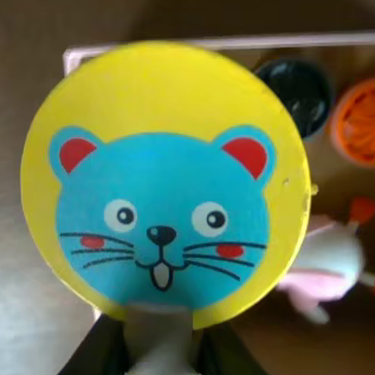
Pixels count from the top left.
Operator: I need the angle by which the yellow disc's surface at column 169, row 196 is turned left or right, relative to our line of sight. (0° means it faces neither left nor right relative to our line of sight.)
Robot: Left by 8 deg.
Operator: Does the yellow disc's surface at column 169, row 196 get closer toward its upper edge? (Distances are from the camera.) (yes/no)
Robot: Yes.
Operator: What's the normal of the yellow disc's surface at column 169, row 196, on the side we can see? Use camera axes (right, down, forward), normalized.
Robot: x=-0.08, y=0.27, z=-0.96
